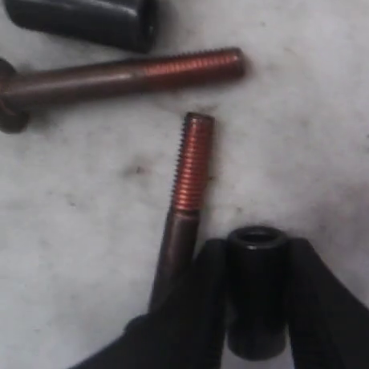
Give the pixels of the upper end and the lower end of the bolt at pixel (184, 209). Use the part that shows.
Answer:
(203, 114) and (164, 312)
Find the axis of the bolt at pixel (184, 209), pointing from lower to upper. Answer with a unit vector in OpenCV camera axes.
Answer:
(0.18, -0.97, -0.16)
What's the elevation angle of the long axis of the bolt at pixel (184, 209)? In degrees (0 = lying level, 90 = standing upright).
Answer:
7 deg
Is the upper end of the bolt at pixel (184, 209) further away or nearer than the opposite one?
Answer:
Nearer
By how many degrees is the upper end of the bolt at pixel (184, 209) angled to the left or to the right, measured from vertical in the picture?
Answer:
11 deg right
